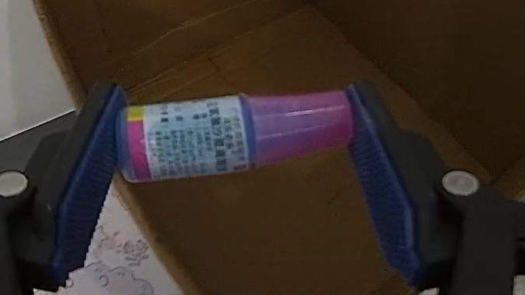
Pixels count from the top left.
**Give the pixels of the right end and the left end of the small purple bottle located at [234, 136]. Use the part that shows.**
[352, 117] and [116, 149]

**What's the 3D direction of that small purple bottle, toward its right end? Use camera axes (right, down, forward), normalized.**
[0.98, -0.15, 0.16]

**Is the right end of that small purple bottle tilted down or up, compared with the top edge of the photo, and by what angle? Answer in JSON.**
{"direction": "up", "degrees": 8}

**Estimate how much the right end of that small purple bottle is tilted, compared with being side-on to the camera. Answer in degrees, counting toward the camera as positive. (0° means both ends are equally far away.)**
-6

